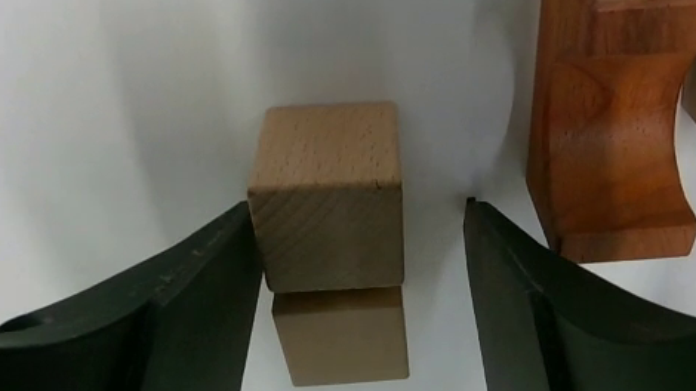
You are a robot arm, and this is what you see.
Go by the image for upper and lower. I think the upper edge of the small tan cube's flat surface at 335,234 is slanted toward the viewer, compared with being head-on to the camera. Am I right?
yep
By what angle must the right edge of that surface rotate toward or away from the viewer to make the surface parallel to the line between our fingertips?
turn it 4 deg toward the viewer
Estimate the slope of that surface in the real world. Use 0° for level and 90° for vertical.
2 deg
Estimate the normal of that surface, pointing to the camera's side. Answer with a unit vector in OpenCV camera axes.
(0.01, 0.65, -0.76)
